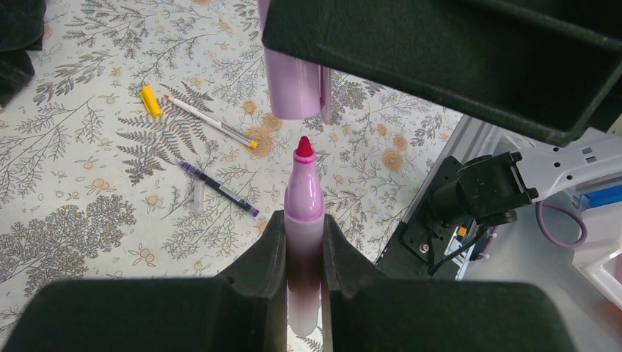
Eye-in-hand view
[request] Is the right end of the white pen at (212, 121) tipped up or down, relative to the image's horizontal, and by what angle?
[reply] 29 degrees down.
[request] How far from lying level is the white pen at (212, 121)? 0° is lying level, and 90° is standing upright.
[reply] 2 degrees.
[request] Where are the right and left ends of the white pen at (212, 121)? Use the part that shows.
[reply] (256, 146) and (164, 95)
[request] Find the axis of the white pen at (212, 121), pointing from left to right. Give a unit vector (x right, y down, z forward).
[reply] (0.86, 0.48, 0.19)
